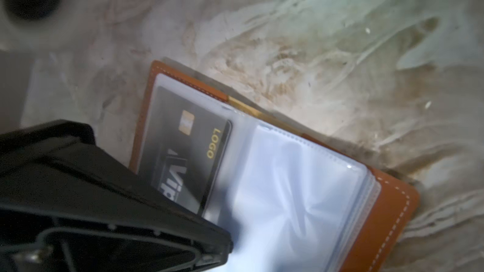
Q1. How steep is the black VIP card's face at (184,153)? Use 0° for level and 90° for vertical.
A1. 2 degrees

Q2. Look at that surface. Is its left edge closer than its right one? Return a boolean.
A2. false

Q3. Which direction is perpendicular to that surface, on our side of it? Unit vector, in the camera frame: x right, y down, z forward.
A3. [-0.51, -0.12, -0.85]

